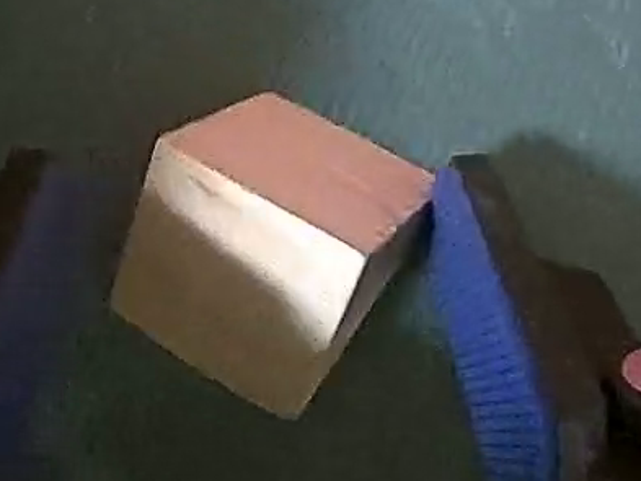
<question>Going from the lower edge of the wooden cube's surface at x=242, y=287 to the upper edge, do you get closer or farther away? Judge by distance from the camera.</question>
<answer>Closer.</answer>
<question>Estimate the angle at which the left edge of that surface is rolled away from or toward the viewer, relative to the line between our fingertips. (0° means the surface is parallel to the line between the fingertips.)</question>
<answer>31° away.</answer>
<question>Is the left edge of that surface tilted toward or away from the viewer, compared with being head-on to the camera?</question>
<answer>Away.</answer>
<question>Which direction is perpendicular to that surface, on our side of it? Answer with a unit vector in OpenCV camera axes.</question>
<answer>x=-0.44, y=0.42, z=-0.79</answer>
